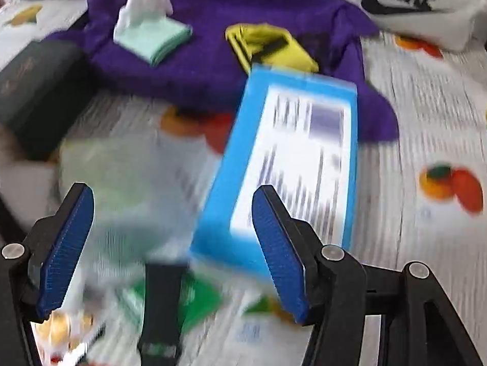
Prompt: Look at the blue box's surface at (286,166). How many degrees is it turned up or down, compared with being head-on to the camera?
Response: 32 deg up

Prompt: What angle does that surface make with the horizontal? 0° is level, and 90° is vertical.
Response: 2 deg

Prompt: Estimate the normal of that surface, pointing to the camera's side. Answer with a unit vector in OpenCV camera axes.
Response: [0.06, -0.48, -0.88]

